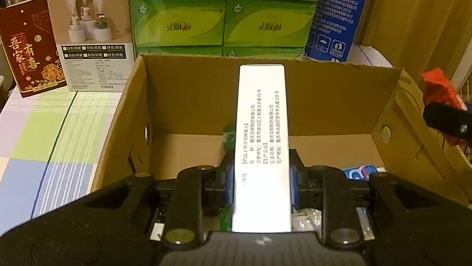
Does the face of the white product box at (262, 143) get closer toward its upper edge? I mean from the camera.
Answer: no
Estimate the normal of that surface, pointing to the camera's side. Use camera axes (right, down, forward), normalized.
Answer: (-0.12, -0.47, -0.88)
